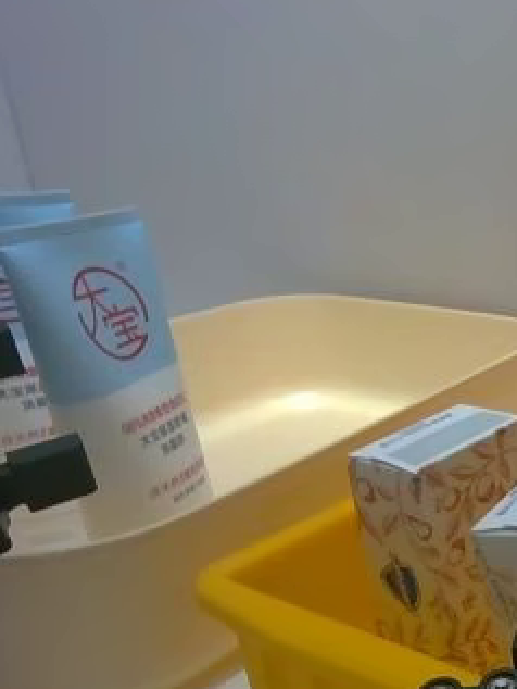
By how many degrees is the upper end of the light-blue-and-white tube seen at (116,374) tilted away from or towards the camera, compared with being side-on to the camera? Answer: towards the camera by 16 deg
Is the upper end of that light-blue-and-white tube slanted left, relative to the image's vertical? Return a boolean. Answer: true
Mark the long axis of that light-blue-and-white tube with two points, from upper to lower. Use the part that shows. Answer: (61,218) and (166,518)
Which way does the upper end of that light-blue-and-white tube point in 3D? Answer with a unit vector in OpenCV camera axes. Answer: (-0.20, -0.94, -0.27)
